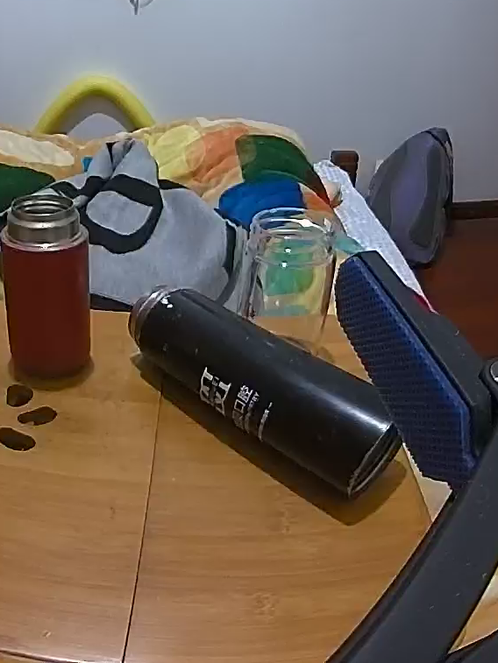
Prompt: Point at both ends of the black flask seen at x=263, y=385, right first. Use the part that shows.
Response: x=393, y=458 and x=137, y=303

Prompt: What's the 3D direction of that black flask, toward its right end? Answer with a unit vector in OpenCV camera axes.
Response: (0.73, 0.43, -0.53)

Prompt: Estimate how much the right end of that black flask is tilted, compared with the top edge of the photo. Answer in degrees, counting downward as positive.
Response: 31

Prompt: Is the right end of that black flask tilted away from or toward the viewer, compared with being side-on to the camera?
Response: toward the viewer

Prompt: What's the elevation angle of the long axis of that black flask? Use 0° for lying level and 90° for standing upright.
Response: 1 deg

